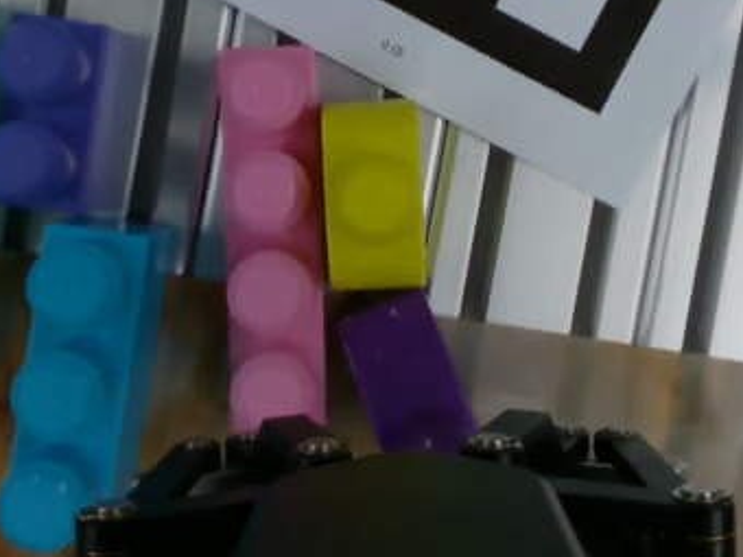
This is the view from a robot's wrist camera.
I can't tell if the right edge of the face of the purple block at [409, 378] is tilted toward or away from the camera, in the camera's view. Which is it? Toward
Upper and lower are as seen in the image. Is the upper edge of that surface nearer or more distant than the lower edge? More distant
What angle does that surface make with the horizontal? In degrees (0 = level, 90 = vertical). 28°
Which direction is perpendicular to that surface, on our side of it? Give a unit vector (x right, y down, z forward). [-0.22, -0.29, -0.93]
